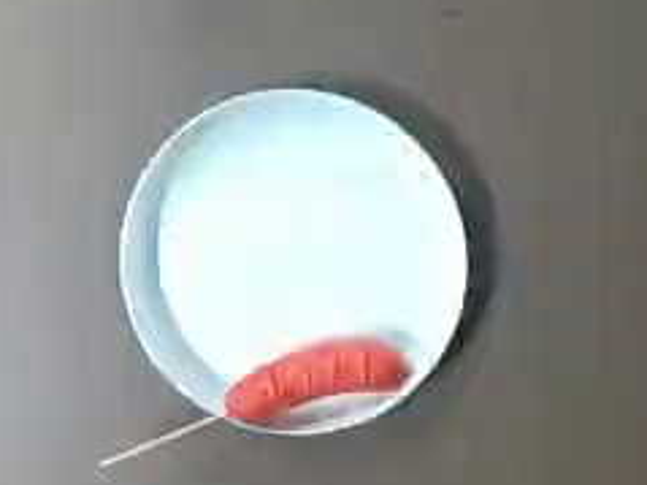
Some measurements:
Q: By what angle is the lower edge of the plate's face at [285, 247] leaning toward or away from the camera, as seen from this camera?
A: 8° away from the camera
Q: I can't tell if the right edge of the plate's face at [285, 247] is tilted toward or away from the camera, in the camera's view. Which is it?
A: toward the camera
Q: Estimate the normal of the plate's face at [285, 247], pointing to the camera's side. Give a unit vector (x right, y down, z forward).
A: [-0.12, 0.13, -0.98]
